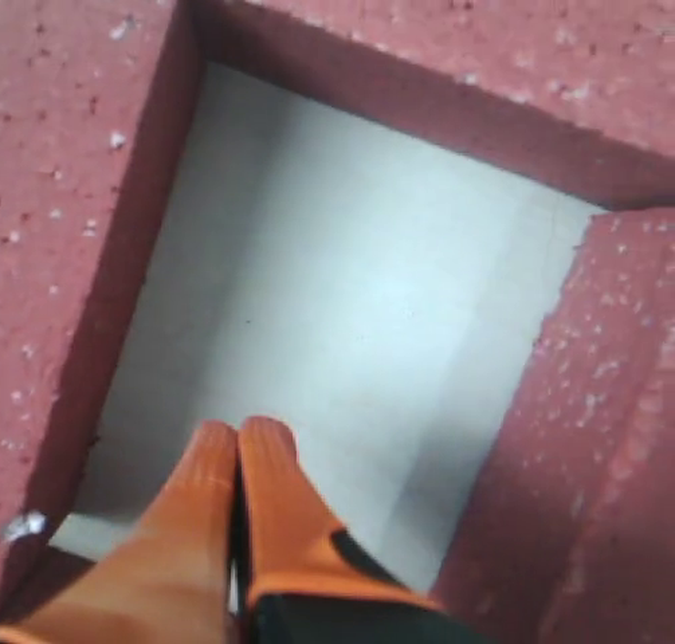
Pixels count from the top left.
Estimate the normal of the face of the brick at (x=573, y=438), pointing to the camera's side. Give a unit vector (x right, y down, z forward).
(-0.92, -0.36, -0.14)
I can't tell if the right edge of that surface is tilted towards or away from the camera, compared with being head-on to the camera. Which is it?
Towards the camera
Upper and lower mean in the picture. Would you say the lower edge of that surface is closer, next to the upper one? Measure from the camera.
Yep
